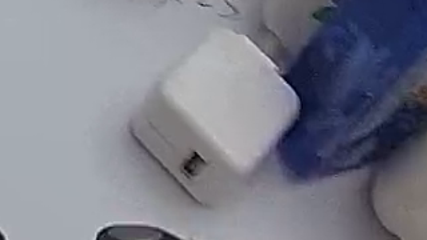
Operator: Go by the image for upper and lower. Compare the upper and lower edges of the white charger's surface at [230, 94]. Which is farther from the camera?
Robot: the upper edge
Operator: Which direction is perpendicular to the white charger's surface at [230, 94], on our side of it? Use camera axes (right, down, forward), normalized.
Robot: [0.39, -0.46, -0.80]
